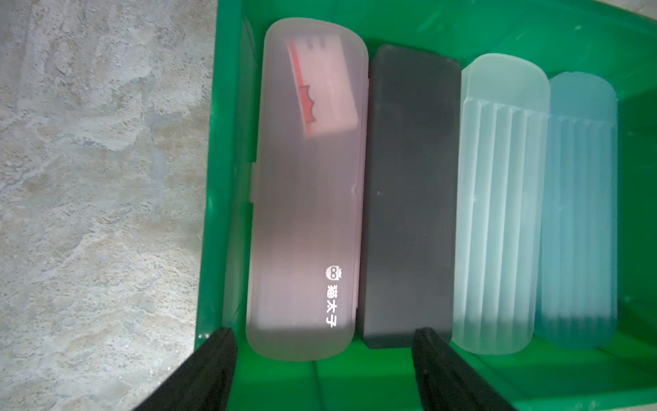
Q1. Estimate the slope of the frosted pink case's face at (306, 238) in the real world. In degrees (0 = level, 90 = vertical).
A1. 1 degree

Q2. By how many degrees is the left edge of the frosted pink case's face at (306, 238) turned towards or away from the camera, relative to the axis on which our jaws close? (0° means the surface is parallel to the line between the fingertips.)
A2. towards by 8 degrees

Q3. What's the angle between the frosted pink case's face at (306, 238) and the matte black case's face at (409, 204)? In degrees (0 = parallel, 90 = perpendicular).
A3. 1 degree

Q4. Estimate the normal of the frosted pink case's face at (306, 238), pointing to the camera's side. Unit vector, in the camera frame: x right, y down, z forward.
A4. (0.16, -0.04, -0.99)

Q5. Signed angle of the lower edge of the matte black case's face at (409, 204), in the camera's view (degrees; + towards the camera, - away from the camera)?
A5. 2

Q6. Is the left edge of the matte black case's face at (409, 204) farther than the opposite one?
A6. no

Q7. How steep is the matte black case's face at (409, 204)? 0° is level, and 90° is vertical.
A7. 0 degrees

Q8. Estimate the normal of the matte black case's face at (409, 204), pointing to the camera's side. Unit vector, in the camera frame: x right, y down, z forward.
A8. (0.17, -0.03, -0.99)

